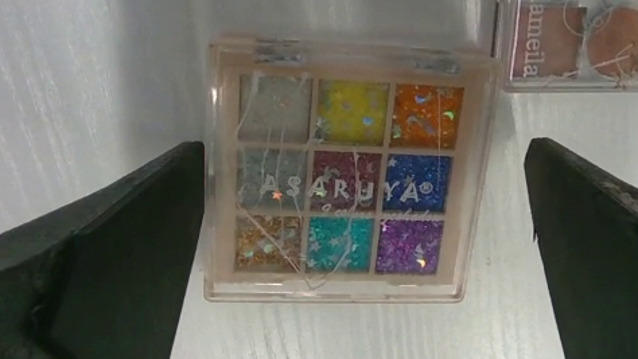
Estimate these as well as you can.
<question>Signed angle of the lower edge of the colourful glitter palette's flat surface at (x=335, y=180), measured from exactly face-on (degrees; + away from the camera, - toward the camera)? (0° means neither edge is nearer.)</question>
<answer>26</answer>
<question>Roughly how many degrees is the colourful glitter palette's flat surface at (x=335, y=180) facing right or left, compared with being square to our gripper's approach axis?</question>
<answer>right by 5°</answer>
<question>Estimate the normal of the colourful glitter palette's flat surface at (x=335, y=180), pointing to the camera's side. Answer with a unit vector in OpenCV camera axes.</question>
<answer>[-0.01, 0.44, -0.90]</answer>
